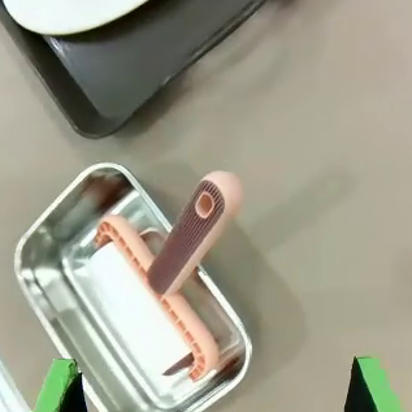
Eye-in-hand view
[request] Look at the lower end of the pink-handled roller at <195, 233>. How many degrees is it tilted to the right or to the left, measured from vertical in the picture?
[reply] 34 deg to the left.
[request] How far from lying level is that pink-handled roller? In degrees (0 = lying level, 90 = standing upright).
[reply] 36 deg.
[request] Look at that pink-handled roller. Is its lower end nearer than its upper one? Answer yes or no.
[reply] No.
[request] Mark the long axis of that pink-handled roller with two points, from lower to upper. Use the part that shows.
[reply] <155, 292> and <235, 175>
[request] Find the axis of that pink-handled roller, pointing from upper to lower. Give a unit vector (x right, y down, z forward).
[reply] x=-0.39, y=0.59, z=0.71
